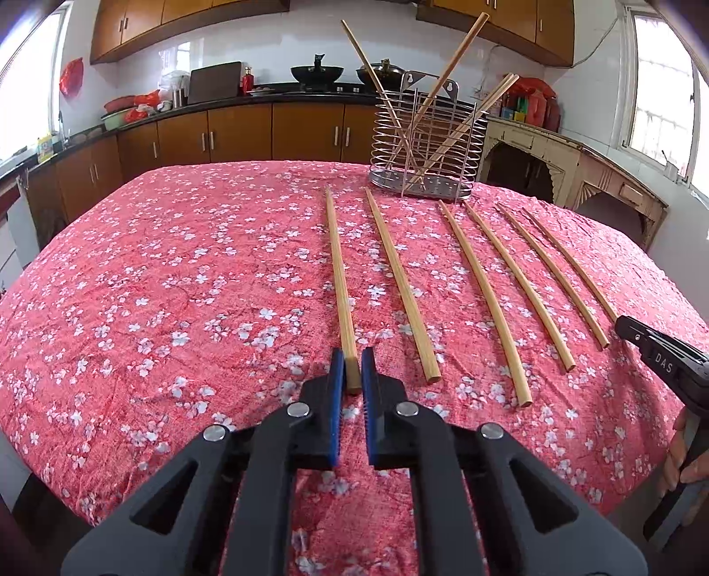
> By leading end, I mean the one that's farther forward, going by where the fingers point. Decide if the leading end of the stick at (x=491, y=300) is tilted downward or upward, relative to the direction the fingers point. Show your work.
Ends: upper (x=441, y=199); lower (x=528, y=406)
Axis, lower to upper (right, down, forward): (0.08, -0.63, 0.77)
Fingers: (-0.01, -0.26, 0.96)
Result: up
